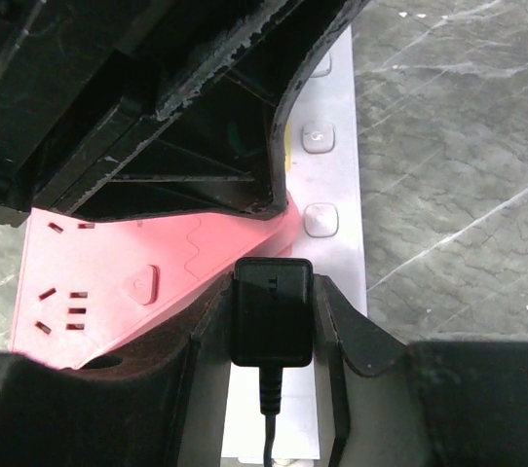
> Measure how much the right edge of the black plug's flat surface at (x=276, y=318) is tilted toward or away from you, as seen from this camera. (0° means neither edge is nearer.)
1° toward me
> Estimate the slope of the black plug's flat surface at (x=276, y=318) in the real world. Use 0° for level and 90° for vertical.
9°
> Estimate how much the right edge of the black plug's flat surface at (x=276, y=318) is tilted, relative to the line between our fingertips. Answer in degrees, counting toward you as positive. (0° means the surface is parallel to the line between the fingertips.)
-2
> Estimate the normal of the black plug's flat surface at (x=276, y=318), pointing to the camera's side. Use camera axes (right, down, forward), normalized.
(-0.04, -0.23, -0.97)
